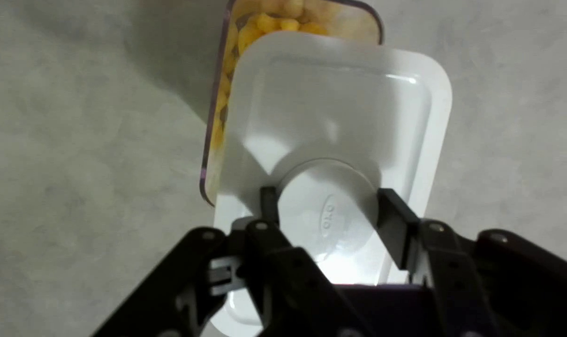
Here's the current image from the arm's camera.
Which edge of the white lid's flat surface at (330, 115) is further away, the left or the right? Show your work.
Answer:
Normal (right, down, forward): [0.17, 0.17, -0.97]
Result: right
